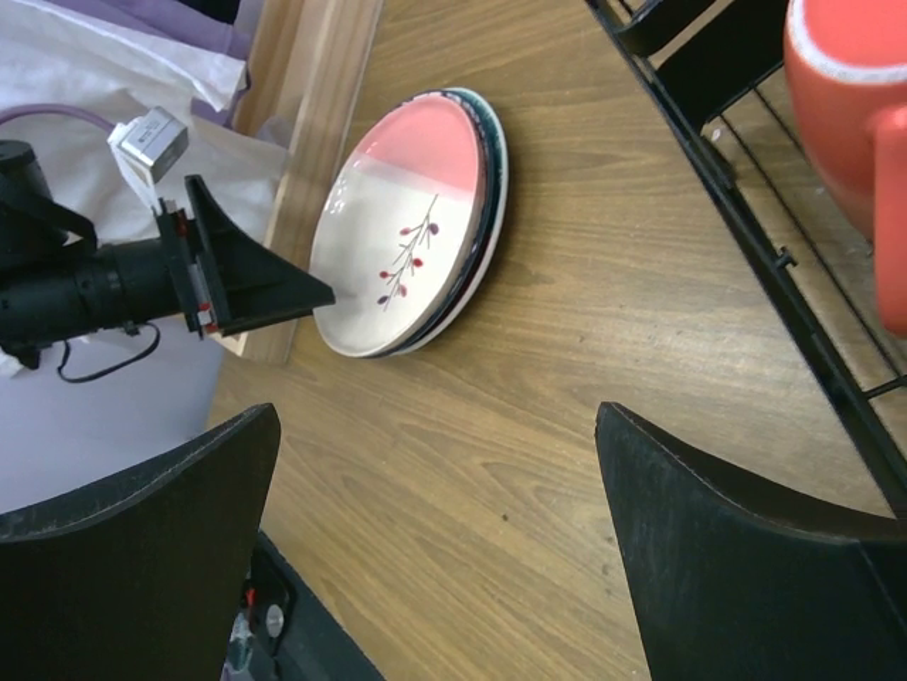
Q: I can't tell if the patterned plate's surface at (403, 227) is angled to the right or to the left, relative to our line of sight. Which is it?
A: to the left
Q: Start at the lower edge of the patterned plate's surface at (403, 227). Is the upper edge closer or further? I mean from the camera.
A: further
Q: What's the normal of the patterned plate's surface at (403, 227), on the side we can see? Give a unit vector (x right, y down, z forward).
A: (-0.72, -0.23, -0.66)
